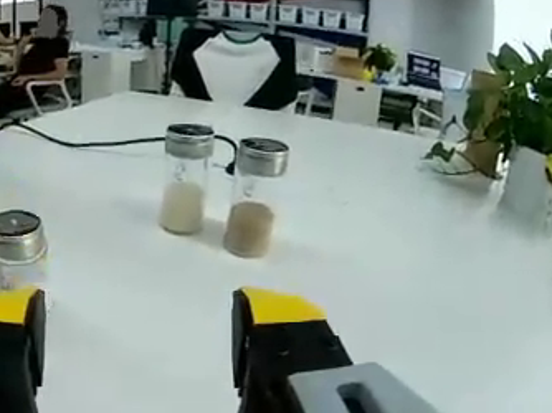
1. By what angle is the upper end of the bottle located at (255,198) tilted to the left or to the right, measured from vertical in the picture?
10 degrees to the right
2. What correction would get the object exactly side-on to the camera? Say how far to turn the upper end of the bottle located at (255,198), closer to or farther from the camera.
Turn it 26 degrees farther from the camera
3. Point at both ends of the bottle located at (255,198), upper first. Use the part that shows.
(264,138) and (243,257)
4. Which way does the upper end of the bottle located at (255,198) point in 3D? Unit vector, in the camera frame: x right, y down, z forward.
(0.17, -0.88, -0.44)
